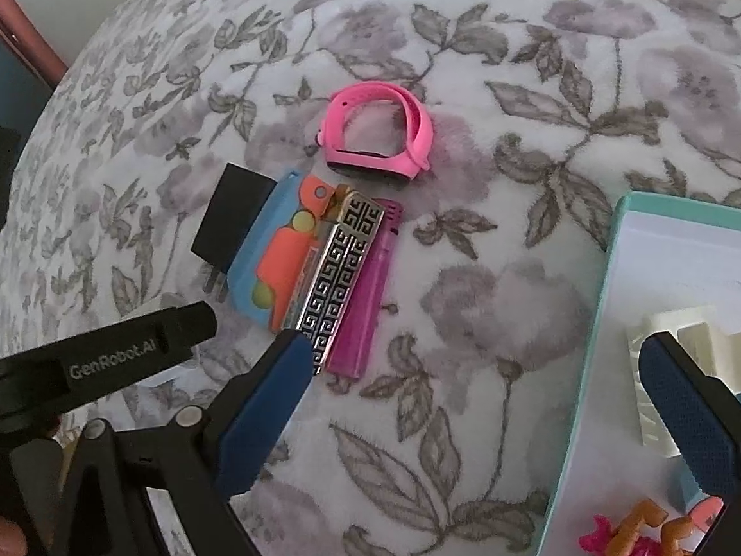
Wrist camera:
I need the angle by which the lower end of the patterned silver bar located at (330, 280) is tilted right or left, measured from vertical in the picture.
Left by 20 degrees.
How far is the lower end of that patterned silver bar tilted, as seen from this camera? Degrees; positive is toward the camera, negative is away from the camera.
-3
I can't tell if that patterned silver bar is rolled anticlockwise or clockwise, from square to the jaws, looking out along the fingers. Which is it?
Clockwise.
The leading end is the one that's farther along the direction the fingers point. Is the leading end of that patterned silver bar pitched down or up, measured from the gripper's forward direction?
Up.
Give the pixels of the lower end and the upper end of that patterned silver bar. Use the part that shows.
(300, 367) and (364, 194)
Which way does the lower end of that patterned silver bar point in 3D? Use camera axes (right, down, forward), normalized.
x=-0.36, y=0.93, z=0.01
